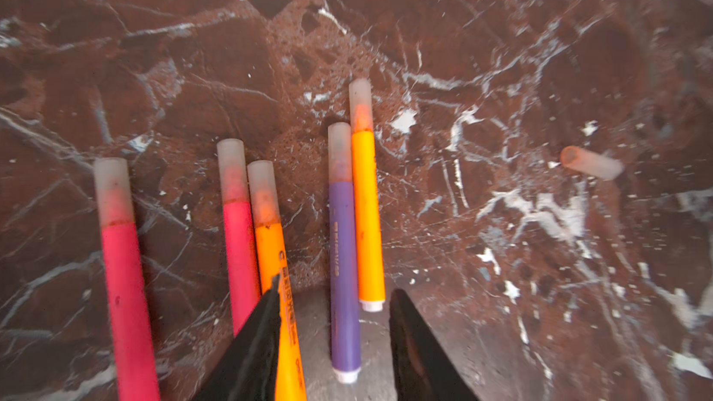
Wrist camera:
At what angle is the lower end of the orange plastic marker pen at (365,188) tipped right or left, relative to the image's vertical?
right by 4 degrees
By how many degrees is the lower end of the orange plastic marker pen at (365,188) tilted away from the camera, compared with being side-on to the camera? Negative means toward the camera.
-9
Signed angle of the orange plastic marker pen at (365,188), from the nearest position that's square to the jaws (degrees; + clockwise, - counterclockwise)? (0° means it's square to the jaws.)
-3
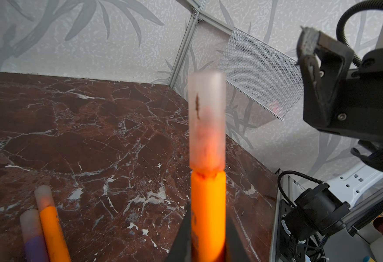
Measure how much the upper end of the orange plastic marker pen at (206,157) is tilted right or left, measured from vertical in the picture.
left by 2 degrees
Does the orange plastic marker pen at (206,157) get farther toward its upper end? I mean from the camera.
no
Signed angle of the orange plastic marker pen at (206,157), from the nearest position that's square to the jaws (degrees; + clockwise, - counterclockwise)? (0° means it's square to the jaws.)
-2
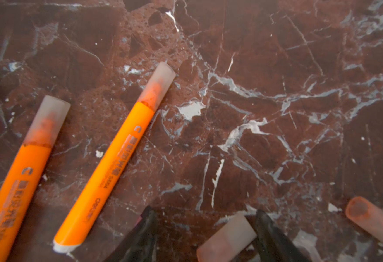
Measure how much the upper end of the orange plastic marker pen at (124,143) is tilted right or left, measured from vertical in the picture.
right by 30 degrees
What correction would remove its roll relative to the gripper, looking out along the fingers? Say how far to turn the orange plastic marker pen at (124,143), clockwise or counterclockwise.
turn it counterclockwise by 32 degrees
